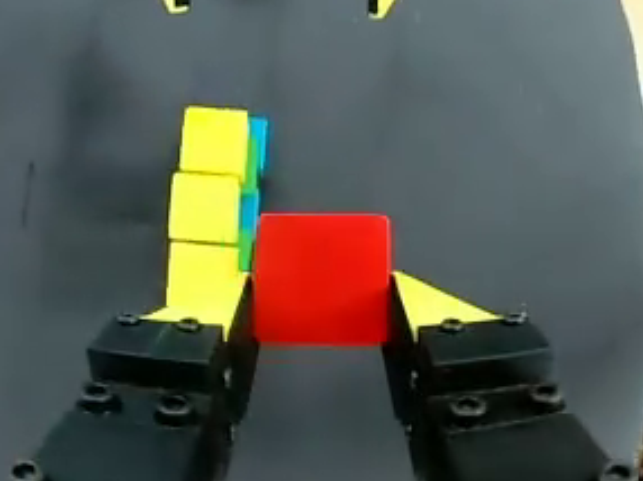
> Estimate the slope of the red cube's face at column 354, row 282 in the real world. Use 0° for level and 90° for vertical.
7°.
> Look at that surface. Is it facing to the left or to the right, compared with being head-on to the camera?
To the right.
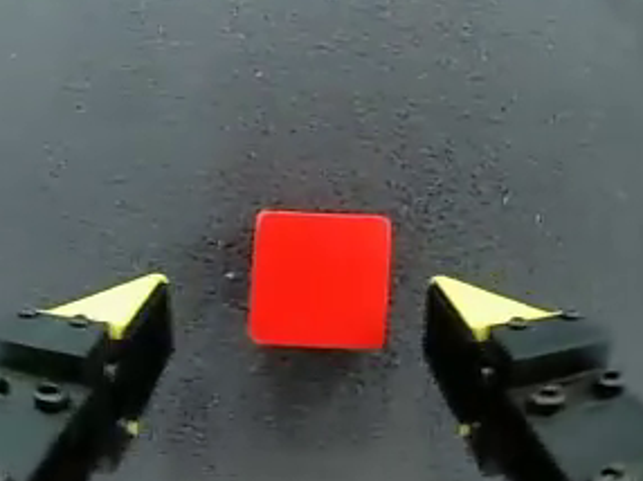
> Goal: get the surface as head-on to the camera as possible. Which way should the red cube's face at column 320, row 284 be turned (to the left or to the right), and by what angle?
Turn it 3° to the left.
